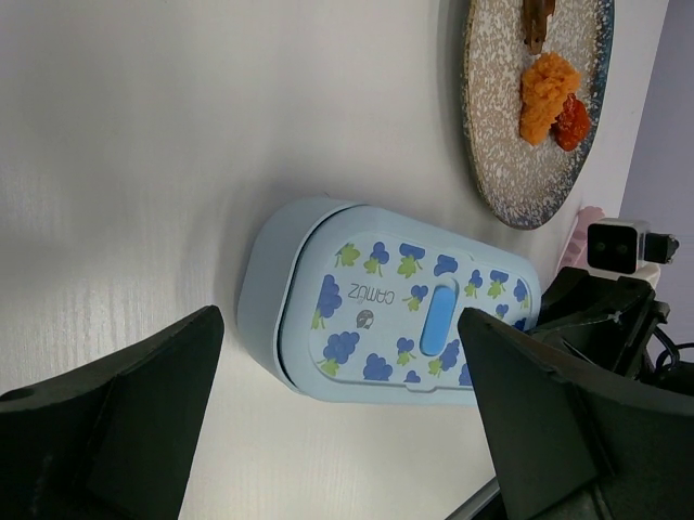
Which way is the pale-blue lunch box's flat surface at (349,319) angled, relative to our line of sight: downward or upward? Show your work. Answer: Normal (right, down, forward): x=0.59, y=0.18, z=-0.79
Result: Down.
